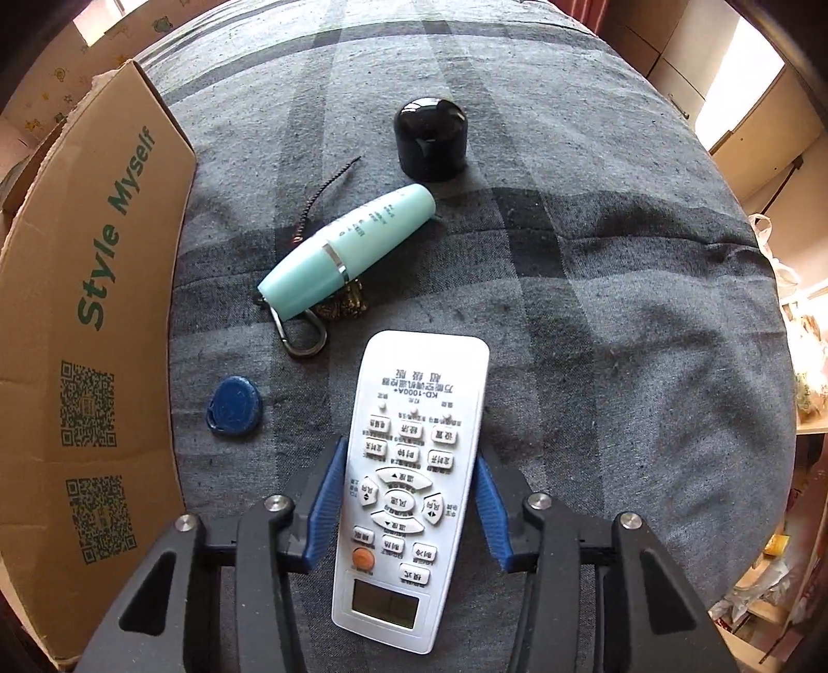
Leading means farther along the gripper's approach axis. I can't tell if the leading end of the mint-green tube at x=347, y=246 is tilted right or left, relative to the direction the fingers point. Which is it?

right

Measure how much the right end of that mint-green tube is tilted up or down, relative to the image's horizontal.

36 degrees up

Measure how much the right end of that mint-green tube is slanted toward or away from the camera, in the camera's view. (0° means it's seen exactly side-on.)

18 degrees away

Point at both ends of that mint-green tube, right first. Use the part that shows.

x=429, y=192 and x=270, y=306

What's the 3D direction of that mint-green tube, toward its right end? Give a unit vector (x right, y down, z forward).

x=0.73, y=-0.63, z=0.26

